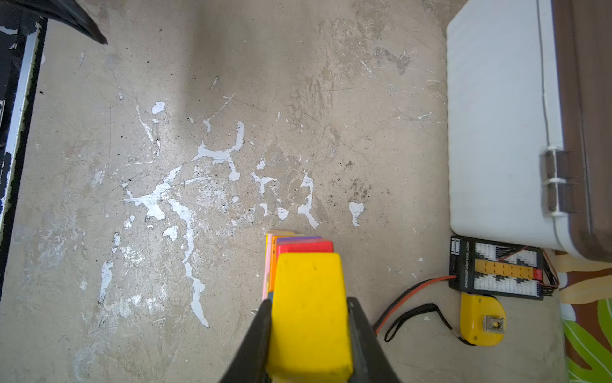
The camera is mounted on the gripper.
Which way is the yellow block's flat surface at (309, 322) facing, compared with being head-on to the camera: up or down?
Up.
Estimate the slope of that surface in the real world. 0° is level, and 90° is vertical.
40 deg.
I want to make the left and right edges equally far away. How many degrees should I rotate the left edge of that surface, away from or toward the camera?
Turn it away from the camera by 2 deg.
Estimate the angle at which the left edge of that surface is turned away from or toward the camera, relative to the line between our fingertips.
Toward the camera by 1 deg.
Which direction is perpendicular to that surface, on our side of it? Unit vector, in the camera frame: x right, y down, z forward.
(0.03, -0.72, -0.70)
